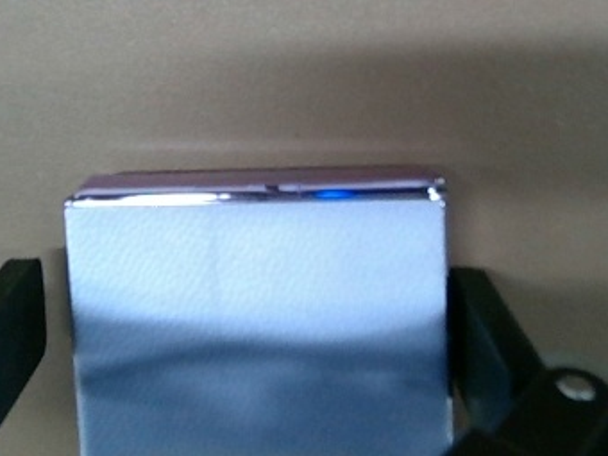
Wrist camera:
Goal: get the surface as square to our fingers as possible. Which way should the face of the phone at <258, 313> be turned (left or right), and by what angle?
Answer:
Turn it 5° right
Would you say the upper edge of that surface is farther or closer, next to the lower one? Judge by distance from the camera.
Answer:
Closer
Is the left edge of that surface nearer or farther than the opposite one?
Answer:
Farther
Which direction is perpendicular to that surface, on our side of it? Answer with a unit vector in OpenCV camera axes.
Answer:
[-0.08, 0.32, -0.95]
